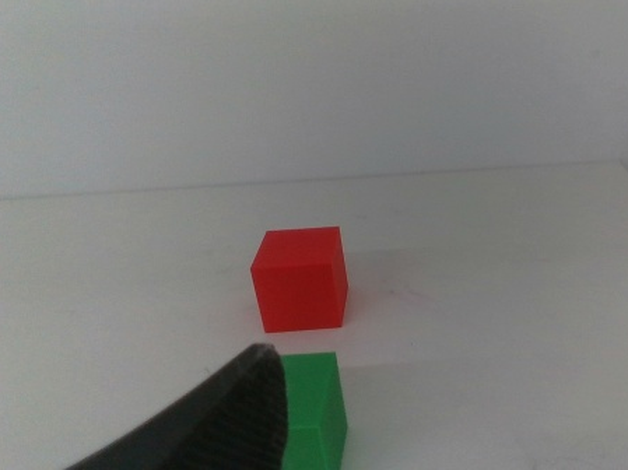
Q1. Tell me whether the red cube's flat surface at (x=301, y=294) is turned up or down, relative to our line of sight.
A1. Down

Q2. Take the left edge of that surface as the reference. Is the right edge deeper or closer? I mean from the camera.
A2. Closer

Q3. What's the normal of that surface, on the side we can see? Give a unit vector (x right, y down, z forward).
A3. [-0.12, 0.52, -0.85]

